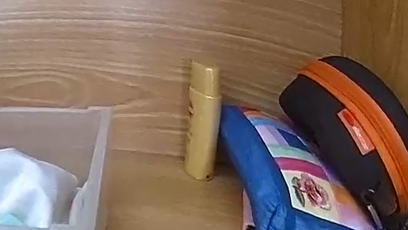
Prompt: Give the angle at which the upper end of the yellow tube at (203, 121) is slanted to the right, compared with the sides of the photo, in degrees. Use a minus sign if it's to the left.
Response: 4

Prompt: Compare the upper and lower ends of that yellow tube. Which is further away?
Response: Lower.

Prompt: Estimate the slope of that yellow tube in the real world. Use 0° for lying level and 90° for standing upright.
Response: 88°.

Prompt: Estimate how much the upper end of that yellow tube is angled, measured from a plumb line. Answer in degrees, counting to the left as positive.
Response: 1

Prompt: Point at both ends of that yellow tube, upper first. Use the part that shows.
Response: (205, 63) and (197, 180)

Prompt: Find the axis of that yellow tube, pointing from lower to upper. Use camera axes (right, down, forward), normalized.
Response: x=0.12, y=-0.95, z=-0.27

